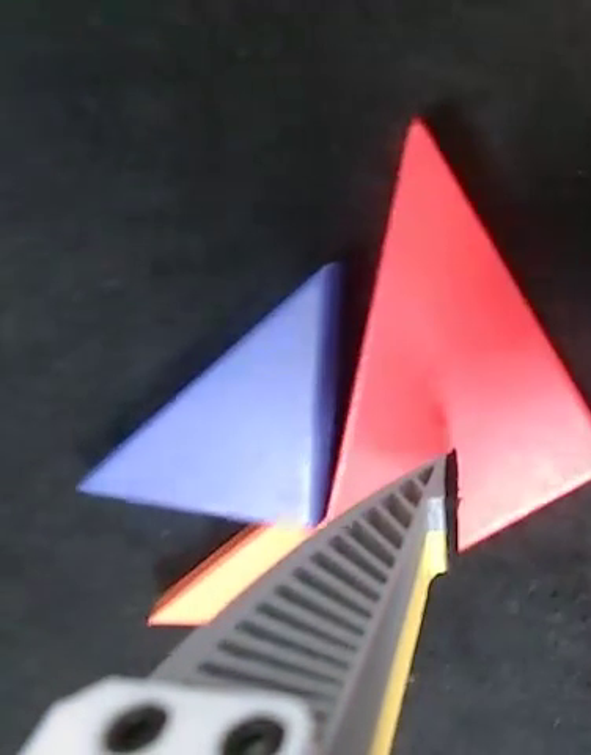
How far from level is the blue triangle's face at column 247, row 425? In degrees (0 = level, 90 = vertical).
3°
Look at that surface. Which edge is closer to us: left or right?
Right
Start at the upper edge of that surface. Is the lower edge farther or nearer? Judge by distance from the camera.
Farther
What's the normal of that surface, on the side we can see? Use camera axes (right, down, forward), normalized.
[-0.26, 0.40, -0.88]
